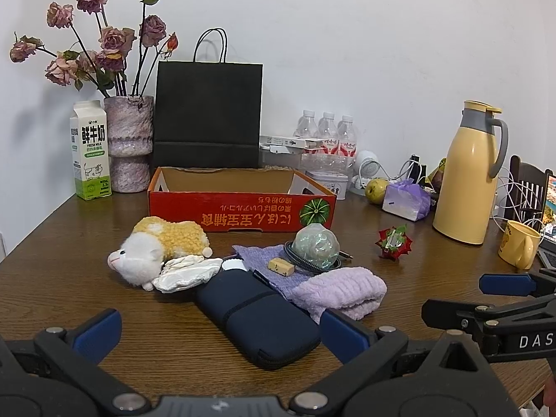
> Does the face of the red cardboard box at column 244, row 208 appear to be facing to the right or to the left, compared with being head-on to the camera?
to the right
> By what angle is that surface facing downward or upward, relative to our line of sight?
21° downward
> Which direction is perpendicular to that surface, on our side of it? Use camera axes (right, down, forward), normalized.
x=0.28, y=0.35, z=-0.90
